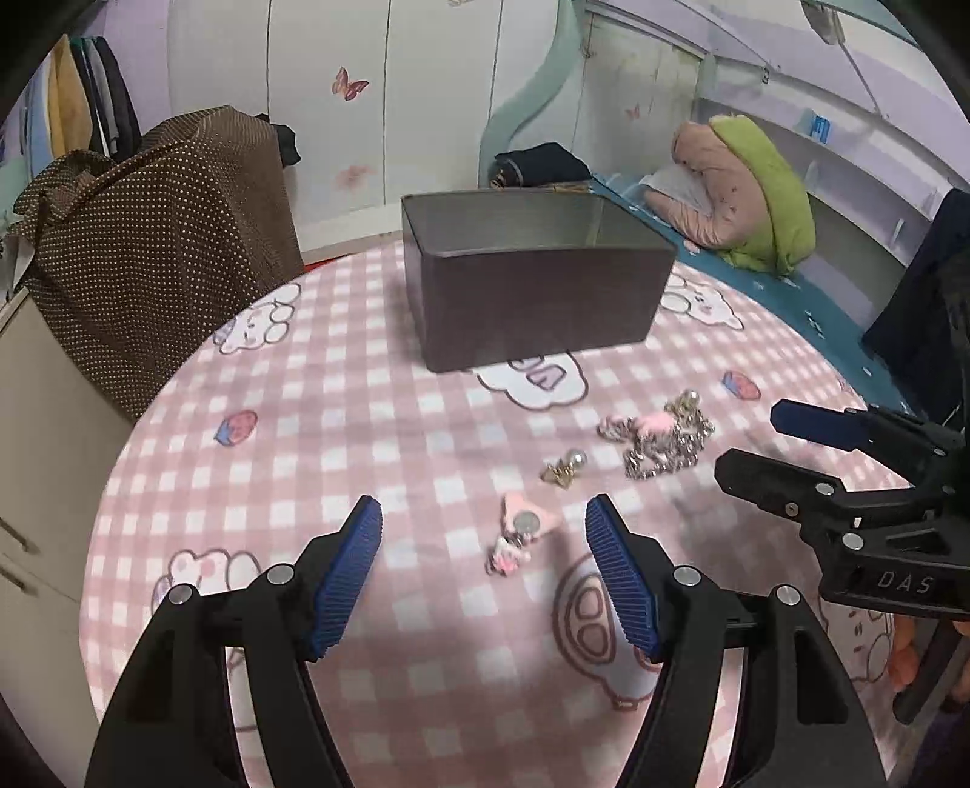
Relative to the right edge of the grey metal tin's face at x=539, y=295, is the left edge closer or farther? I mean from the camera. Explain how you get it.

Normal (right, down, forward): [0.28, 0.72, -0.63]
Result: closer

